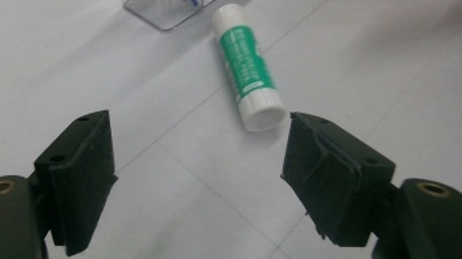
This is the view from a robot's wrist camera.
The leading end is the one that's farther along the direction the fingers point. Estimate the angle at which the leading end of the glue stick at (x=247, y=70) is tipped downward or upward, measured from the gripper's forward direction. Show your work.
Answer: Ends: upper (x=223, y=6); lower (x=269, y=129)
Axis, lower to upper (right, down, forward): x=-0.25, y=-0.82, z=0.52
Fingers: x=-0.17, y=-0.20, z=0.97
Result: 44 degrees up
